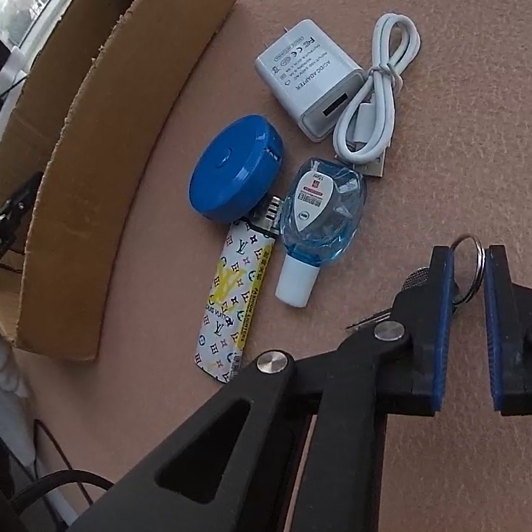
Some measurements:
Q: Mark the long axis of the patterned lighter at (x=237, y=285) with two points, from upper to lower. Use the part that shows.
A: (x=269, y=193) and (x=214, y=379)
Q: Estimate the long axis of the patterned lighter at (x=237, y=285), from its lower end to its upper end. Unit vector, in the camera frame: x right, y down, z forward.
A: x=0.34, y=-0.94, z=-0.04
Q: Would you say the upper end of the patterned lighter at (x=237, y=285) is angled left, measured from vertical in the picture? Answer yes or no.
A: No
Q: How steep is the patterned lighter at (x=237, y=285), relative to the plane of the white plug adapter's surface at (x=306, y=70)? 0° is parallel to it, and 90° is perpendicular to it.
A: 2 deg
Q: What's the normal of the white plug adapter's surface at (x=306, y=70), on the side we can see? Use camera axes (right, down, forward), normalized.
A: x=-0.54, y=-0.13, z=-0.83
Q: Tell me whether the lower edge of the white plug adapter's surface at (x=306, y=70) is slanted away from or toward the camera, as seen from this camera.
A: Toward the camera
